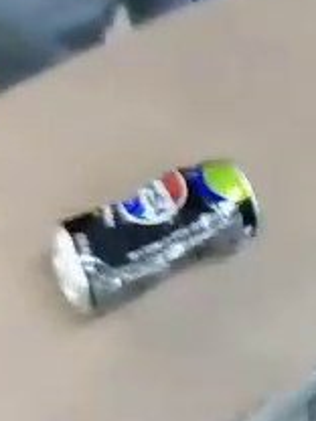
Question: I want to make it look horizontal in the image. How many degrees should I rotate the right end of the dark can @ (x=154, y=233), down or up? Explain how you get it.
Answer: Ends: right (x=251, y=185); left (x=58, y=283)
Result: Turn it 27 degrees down.

